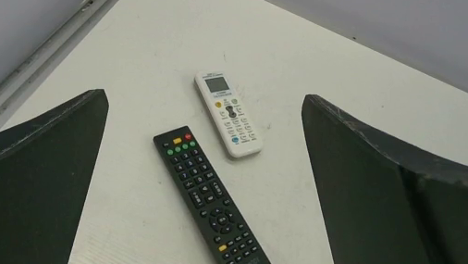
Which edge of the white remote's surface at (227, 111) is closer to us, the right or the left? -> left
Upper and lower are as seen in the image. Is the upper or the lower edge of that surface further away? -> upper
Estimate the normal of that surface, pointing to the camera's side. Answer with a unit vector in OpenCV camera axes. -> (0.31, -0.53, -0.79)
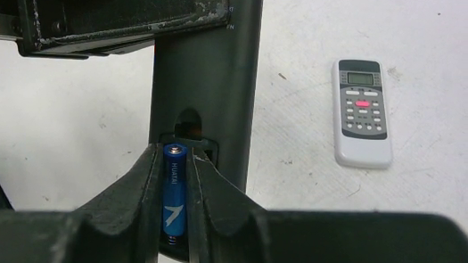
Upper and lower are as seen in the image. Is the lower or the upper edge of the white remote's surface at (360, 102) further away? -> upper
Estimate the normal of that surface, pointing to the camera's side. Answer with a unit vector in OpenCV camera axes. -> (-0.04, -0.45, -0.89)
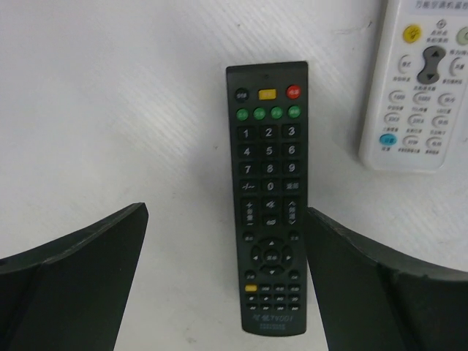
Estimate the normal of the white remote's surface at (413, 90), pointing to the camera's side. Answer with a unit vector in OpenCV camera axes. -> (-0.10, 0.32, -0.94)
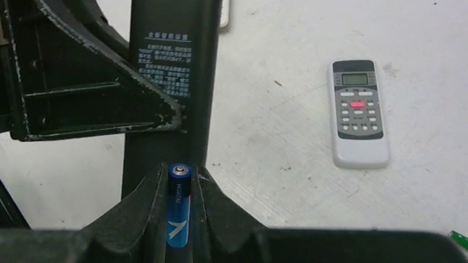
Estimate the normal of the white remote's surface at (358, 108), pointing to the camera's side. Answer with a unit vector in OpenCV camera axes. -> (-0.14, -0.43, -0.89)
